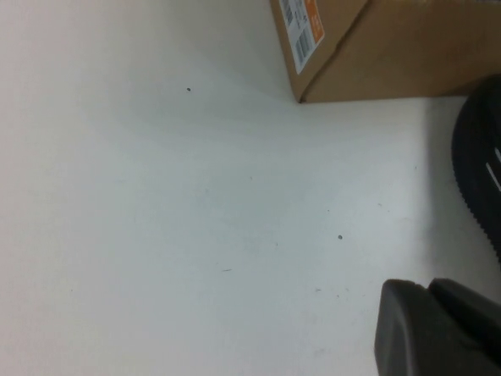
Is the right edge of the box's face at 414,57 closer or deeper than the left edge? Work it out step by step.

Normal (right, down, forward): x=0.20, y=0.94, z=-0.29
Result: deeper

